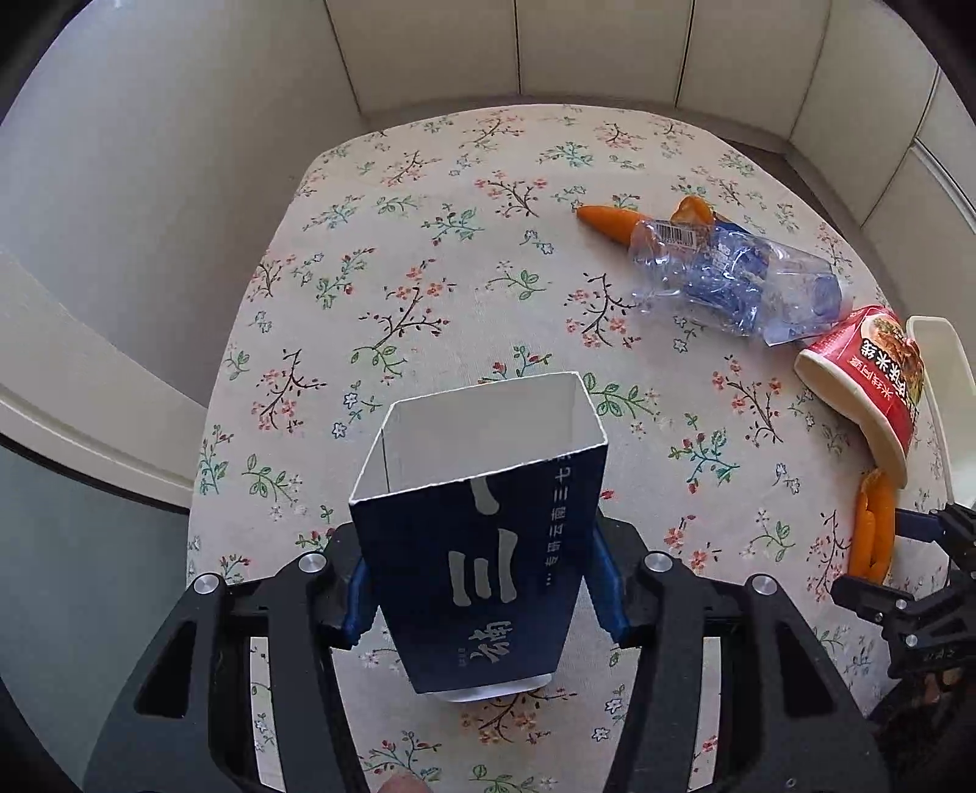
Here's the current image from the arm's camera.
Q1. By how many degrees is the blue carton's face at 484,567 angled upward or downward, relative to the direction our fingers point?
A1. Down by 5 degrees.

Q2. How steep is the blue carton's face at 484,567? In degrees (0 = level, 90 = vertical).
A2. 45 degrees.

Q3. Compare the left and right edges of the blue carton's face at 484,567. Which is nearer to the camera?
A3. Left.

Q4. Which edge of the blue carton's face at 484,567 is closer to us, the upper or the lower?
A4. Upper.

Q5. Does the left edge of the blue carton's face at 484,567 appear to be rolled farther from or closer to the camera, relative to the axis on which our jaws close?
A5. Closer.

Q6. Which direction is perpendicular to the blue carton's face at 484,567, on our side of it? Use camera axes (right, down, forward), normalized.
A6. [0.18, 0.34, -0.92]

